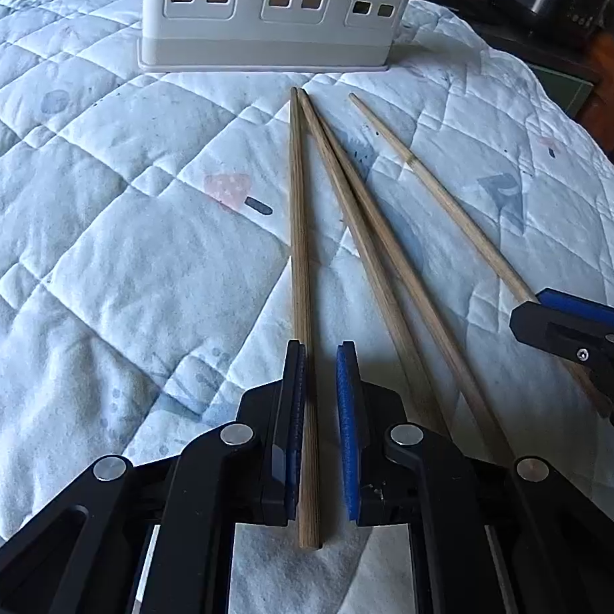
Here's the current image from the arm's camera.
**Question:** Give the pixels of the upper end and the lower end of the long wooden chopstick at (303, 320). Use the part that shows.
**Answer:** (293, 88) and (317, 548)

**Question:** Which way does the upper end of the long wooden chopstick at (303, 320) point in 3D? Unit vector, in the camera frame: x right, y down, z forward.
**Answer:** x=-0.05, y=-0.85, z=0.52

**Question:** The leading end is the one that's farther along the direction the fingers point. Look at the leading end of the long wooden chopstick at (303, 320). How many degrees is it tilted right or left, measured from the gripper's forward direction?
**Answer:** left by 4 degrees

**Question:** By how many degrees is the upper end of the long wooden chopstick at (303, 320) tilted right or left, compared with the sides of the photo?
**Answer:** left by 3 degrees

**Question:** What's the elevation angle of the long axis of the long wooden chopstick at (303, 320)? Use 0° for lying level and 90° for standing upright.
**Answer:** 1 degree

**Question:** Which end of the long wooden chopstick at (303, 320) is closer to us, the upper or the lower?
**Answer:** lower

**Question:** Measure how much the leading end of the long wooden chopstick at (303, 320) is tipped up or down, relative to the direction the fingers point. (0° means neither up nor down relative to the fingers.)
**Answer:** up by 35 degrees

